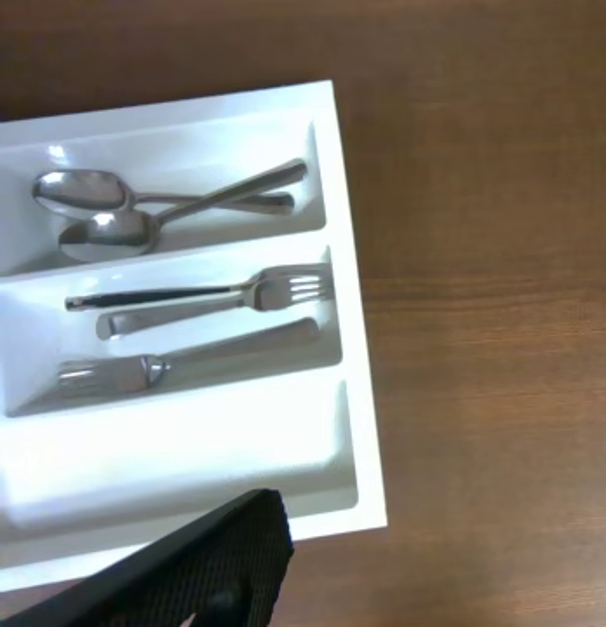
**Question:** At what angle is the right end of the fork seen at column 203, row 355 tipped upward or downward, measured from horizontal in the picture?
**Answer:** 14° up

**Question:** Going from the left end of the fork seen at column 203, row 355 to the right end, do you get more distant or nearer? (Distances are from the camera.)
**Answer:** Nearer

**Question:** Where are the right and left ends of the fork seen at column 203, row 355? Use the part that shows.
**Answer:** column 319, row 326 and column 60, row 389

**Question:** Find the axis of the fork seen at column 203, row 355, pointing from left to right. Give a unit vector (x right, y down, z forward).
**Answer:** [0.91, -0.24, -0.33]

